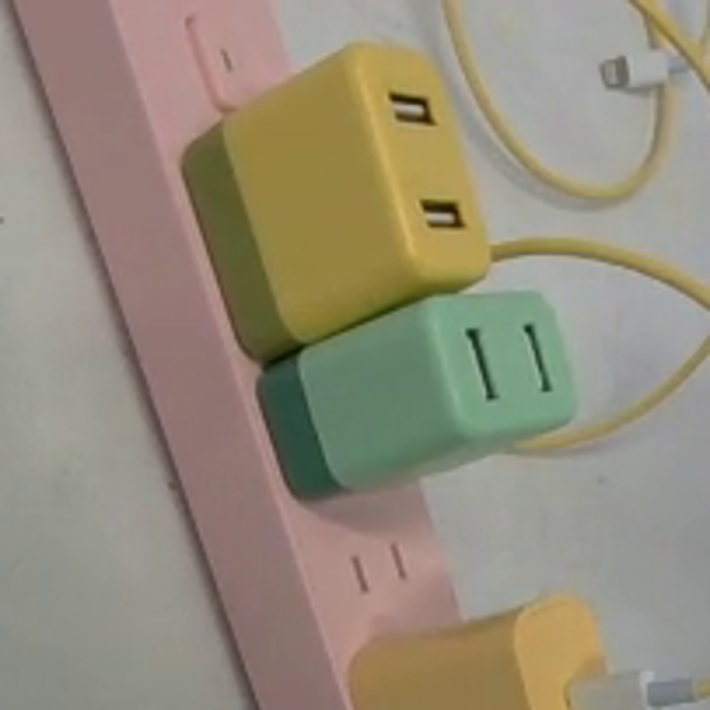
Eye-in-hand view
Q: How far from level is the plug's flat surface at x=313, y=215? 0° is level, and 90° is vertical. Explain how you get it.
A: Normal (right, down, forward): x=-0.61, y=-0.03, z=-0.79
Up: x=0.60, y=-0.31, z=-0.74
Result: 77 deg.
